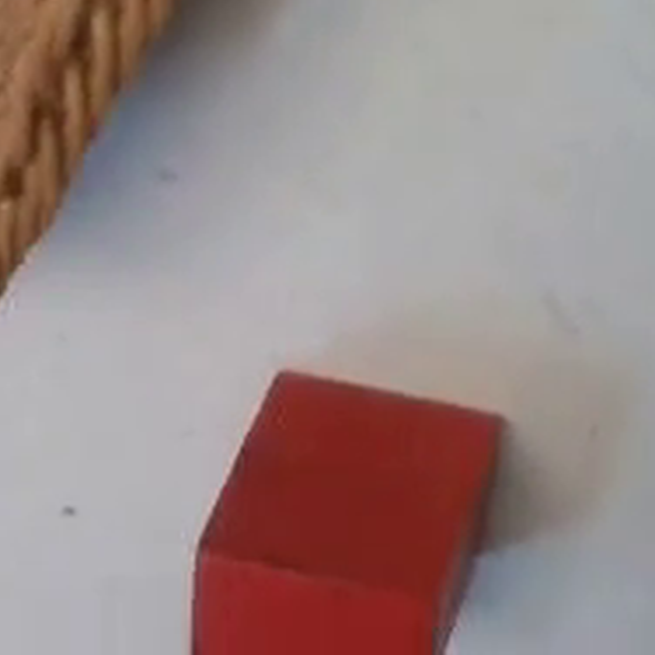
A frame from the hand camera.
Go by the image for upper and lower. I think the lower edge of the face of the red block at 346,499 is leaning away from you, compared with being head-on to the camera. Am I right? No
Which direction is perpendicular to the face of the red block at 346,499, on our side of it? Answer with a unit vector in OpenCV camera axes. [0.06, -0.66, -0.75]
